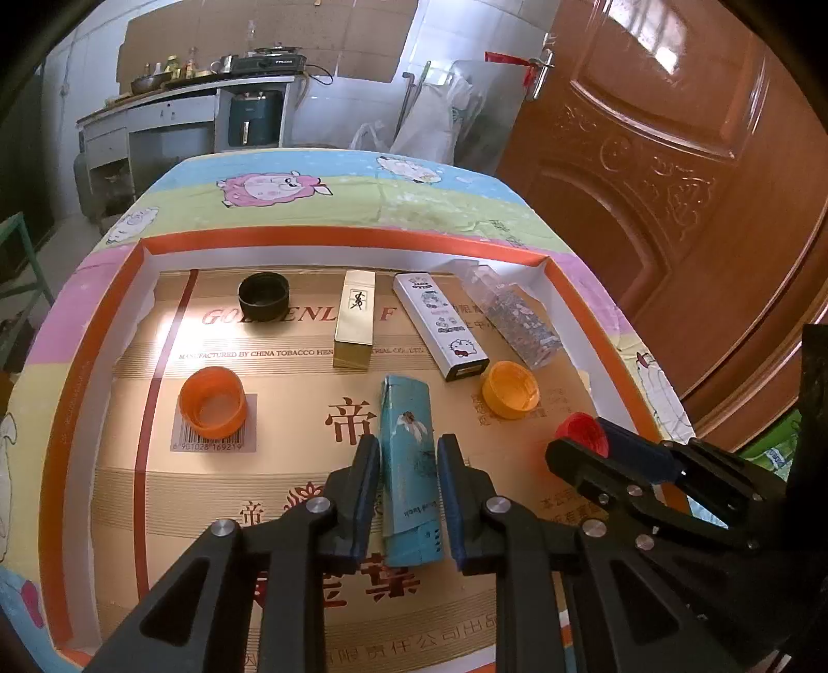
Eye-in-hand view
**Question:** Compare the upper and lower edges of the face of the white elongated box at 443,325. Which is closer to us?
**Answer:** Lower

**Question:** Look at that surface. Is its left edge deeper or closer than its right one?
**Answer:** Closer

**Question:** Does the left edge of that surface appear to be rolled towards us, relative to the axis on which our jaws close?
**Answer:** Yes

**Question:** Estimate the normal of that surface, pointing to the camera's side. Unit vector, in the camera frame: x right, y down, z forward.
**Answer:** x=0.21, y=-0.69, z=-0.69

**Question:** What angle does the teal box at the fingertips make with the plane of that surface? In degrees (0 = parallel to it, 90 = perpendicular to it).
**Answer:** 3 degrees

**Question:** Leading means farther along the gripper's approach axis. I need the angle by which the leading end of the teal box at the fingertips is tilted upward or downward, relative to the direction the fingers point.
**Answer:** Up by 38 degrees

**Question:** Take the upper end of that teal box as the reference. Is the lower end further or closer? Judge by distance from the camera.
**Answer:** Closer

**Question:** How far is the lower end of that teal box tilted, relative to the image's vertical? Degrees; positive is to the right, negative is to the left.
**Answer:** 3

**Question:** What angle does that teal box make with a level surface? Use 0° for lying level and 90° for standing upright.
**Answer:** 2 degrees

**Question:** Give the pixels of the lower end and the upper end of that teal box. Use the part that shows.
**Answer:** 415,565 and 405,374

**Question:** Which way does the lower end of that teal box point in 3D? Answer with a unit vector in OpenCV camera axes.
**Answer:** x=0.05, y=0.75, z=-0.66

